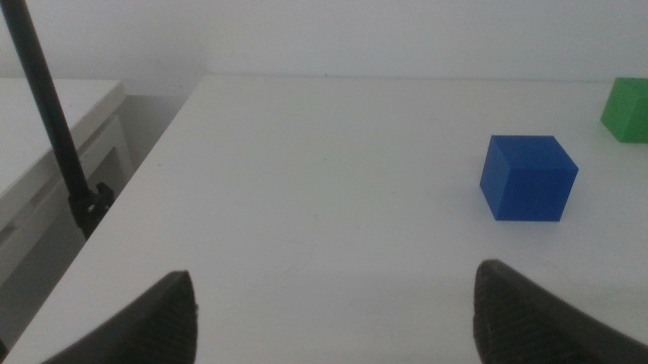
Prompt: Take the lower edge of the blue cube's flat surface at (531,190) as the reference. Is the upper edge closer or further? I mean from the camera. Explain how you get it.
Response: Normal (right, down, forward): [-0.05, 0.61, -0.79]
Result: closer

